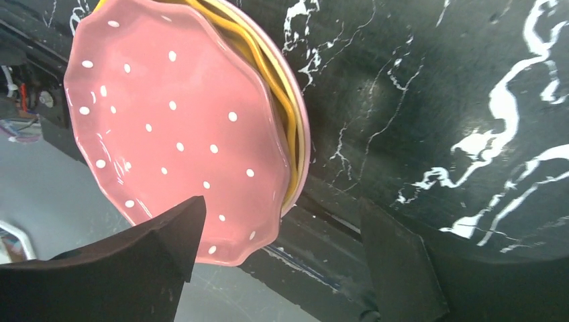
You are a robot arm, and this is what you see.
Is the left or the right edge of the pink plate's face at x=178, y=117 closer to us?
Right.
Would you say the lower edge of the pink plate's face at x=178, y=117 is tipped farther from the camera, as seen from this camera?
Yes.
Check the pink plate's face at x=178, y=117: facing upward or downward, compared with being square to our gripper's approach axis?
Up.
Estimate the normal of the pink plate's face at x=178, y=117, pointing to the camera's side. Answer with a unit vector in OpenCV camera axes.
[-0.42, 0.39, -0.82]
